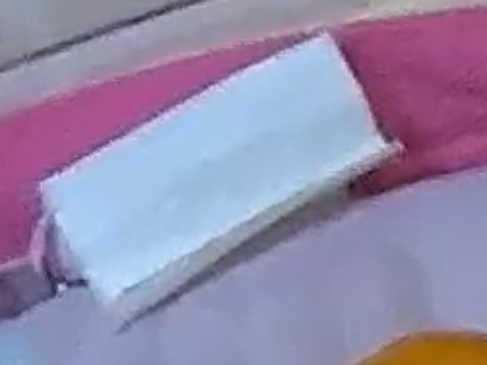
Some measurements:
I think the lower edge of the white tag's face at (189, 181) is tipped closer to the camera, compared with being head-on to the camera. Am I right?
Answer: yes
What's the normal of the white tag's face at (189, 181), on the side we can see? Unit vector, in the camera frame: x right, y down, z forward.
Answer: x=-0.15, y=-0.50, z=-0.85
